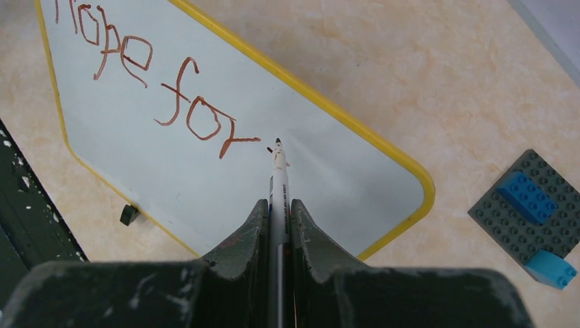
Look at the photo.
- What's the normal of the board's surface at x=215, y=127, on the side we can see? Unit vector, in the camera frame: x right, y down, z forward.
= (-0.45, 0.51, -0.73)
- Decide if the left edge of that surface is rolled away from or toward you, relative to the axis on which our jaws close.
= Away.
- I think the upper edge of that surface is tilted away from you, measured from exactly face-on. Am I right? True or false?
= False.
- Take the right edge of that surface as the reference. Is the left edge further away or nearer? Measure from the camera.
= Further away.
